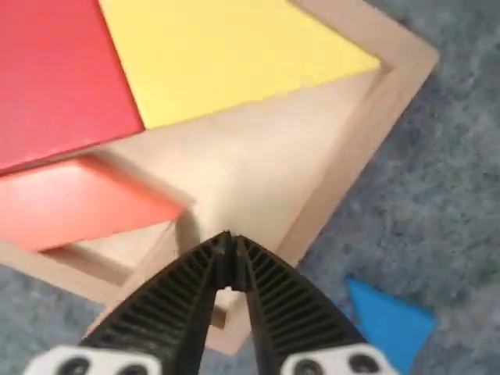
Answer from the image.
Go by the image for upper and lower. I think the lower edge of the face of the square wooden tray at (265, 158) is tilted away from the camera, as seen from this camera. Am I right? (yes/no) yes
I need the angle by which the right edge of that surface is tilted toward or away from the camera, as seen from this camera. 0 degrees
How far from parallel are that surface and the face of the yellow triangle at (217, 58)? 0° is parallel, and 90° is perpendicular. 5 degrees
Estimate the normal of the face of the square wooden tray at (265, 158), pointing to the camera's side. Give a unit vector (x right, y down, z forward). x=-0.05, y=0.35, z=-0.94
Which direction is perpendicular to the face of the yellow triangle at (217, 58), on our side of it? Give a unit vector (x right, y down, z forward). x=0.03, y=0.29, z=-0.96
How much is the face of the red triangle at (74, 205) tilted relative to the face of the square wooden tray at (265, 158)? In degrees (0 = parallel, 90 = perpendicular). 4 degrees
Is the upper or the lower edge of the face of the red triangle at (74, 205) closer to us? upper
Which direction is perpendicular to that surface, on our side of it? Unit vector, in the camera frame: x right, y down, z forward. x=0.00, y=0.30, z=-0.95
